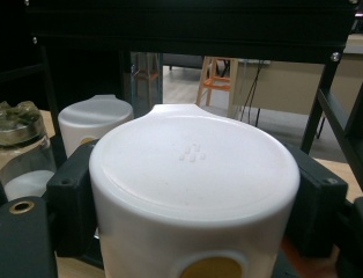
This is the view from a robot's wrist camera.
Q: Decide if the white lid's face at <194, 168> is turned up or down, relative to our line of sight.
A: up
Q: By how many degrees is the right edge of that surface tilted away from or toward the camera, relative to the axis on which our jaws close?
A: 1 degree toward
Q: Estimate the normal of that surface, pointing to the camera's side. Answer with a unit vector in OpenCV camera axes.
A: x=0.03, y=-0.86, z=-0.50
